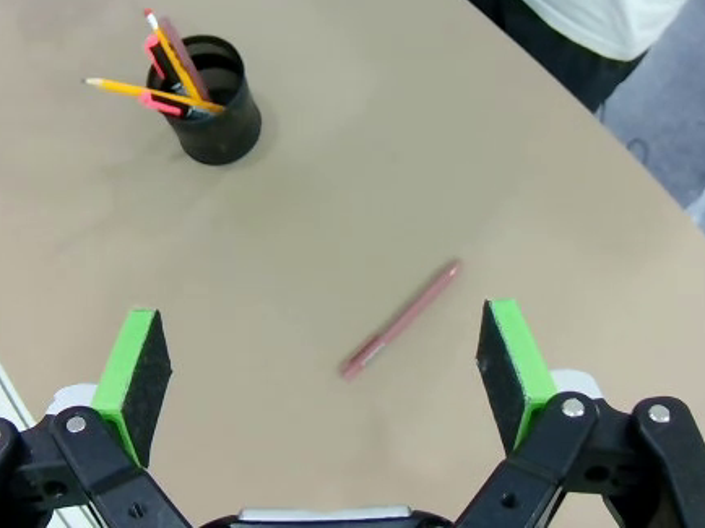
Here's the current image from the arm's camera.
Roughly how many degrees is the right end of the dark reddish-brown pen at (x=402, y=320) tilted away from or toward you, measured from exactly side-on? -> away from me by 8°
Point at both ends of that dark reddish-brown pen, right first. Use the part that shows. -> (x=460, y=262) and (x=342, y=376)
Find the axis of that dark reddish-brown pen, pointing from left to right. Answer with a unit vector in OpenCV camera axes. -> x=0.73, y=-0.67, z=0.14
